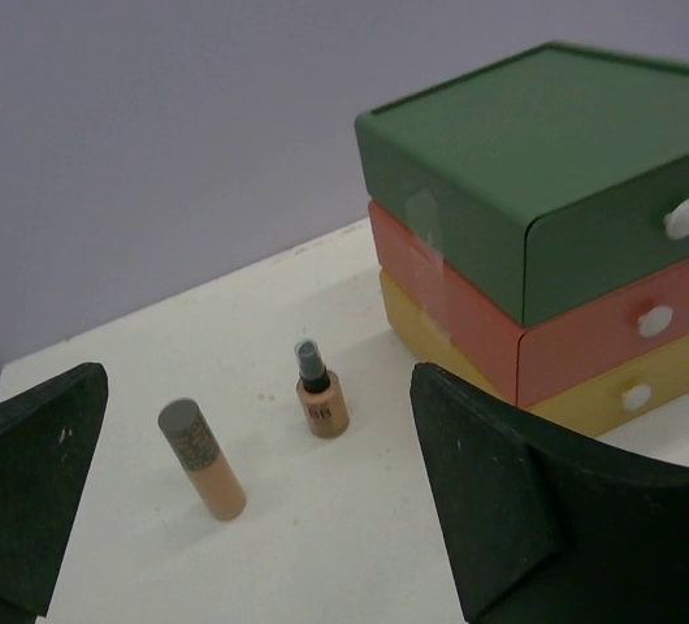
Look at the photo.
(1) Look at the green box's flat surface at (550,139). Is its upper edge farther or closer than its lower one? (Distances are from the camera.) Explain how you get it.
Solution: Normal (right, down, forward): x=-0.16, y=-0.73, z=-0.67
Result: Farther
